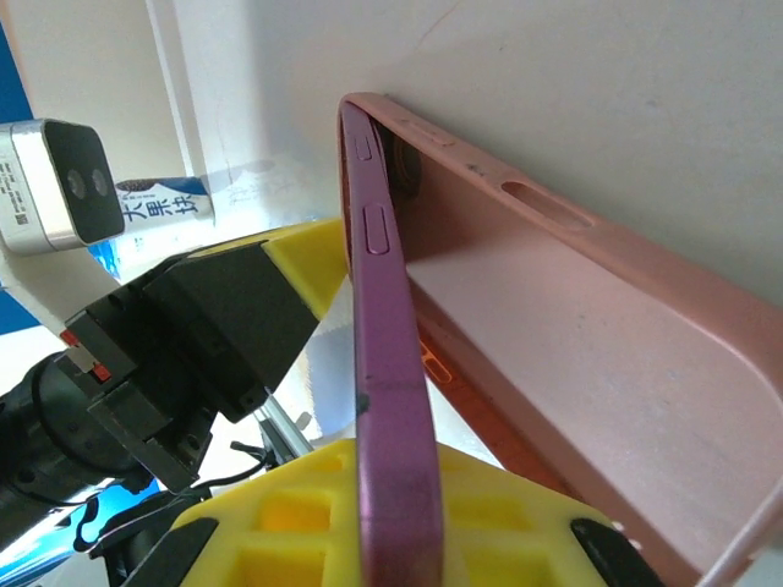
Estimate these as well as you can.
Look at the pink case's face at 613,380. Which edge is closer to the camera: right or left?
the right edge
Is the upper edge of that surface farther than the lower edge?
no
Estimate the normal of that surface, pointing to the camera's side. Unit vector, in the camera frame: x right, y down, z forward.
x=-0.86, y=0.26, z=-0.43
